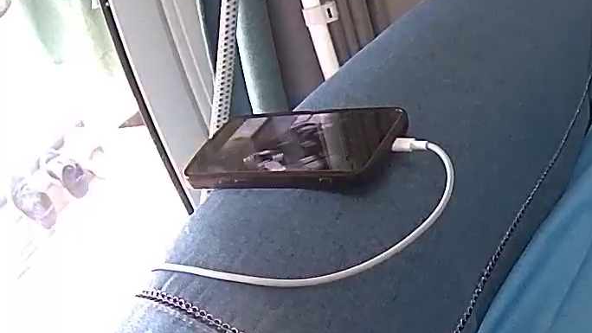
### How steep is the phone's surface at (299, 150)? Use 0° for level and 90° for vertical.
2 deg.

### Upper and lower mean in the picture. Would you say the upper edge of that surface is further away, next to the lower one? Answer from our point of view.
Yep.

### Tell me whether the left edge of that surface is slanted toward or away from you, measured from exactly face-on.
Away.

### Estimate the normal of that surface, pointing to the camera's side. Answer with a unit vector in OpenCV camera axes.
x=-0.34, y=-0.80, z=-0.50

